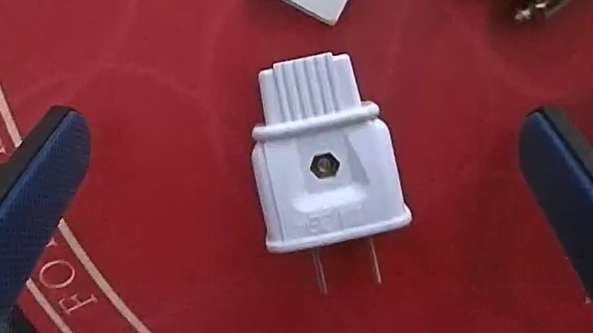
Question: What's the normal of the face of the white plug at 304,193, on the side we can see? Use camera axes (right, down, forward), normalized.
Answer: [-0.01, 0.08, -1.00]

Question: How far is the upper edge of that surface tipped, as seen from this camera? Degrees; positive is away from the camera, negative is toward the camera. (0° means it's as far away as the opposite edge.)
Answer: -8

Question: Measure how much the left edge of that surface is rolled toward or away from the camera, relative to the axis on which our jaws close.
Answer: 0 degrees.

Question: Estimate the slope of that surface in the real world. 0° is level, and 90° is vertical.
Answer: 9 degrees.

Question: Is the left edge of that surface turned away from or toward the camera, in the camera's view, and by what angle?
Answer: 1 degree toward.

